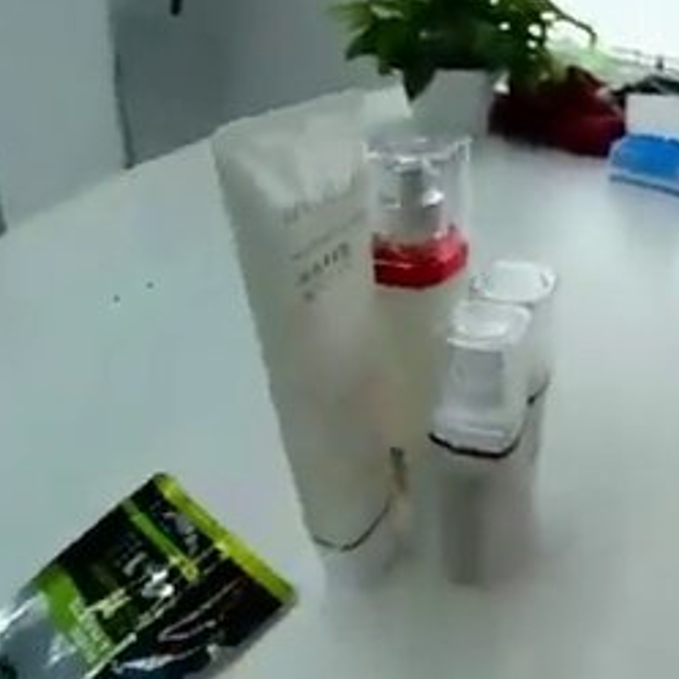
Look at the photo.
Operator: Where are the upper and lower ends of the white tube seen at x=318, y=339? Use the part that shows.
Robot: x=296, y=100 and x=362, y=578
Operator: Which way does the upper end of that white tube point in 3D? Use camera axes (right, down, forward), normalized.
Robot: [-0.12, -0.88, -0.47]
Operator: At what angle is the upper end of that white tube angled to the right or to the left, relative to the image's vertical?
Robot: 8° left.
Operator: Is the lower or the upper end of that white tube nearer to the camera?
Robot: Upper.
